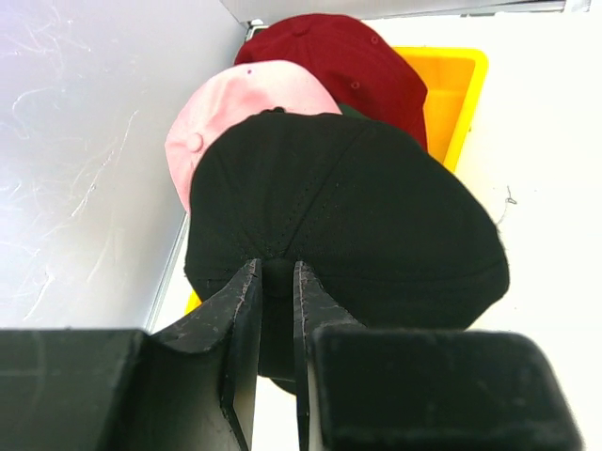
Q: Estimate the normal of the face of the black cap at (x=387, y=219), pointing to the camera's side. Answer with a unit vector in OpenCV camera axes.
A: (0.13, -0.38, -0.92)
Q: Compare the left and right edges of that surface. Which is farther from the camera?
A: right
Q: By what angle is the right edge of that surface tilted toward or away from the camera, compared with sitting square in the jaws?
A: 7° away
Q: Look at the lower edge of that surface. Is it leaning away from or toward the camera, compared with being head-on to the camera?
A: toward
